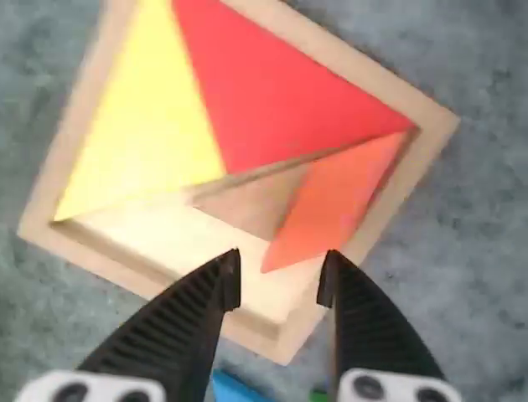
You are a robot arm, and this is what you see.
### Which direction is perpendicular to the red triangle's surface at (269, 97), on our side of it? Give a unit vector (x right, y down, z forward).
x=0.00, y=0.26, z=-0.97

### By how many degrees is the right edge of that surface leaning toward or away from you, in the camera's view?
1 degree away from me

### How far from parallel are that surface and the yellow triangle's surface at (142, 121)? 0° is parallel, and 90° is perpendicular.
2 degrees

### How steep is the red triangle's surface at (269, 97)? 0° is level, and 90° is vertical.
3 degrees

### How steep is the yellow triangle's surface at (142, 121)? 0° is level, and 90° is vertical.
2 degrees

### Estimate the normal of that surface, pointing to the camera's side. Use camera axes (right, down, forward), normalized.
x=-0.03, y=0.28, z=-0.96

